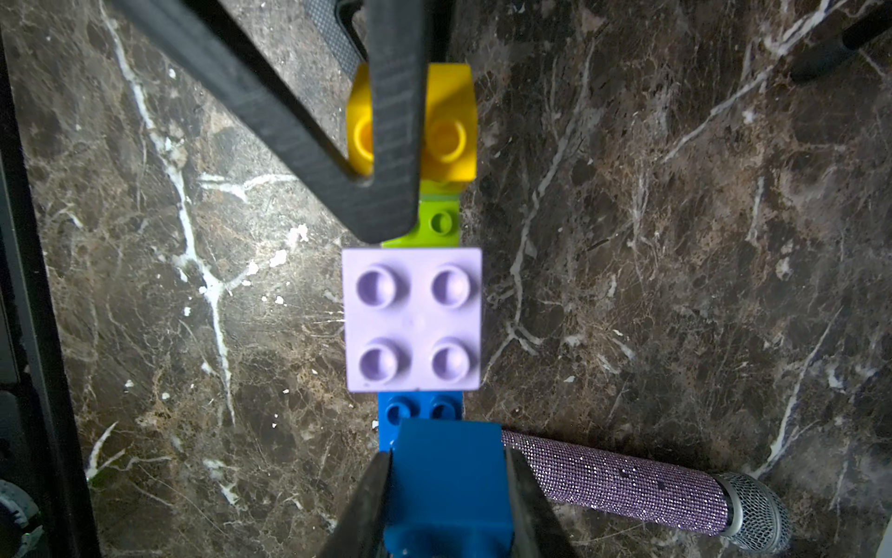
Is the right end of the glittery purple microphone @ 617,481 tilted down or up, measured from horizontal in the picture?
down
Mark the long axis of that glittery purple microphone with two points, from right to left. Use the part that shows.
789,529 and 500,448
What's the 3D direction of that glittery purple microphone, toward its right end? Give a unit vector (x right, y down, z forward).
x=0.97, y=0.25, z=0.00
